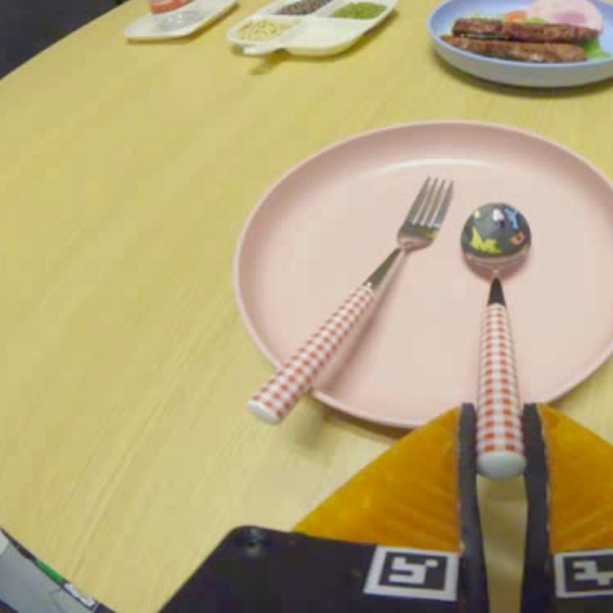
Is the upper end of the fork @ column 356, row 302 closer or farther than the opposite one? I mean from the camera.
farther
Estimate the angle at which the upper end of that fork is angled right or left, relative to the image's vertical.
39 degrees right
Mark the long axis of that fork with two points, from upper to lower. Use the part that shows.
column 455, row 184 and column 262, row 420
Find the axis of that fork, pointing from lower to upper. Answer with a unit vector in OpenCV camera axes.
x=0.50, y=-0.60, z=0.62
